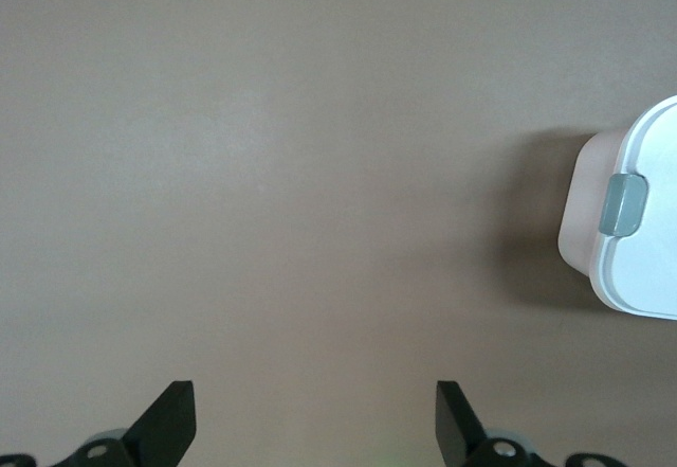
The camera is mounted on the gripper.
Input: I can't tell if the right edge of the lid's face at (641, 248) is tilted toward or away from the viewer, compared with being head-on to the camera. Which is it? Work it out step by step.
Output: Normal (right, down, forward): [0.08, 0.16, -0.98]
Result: away
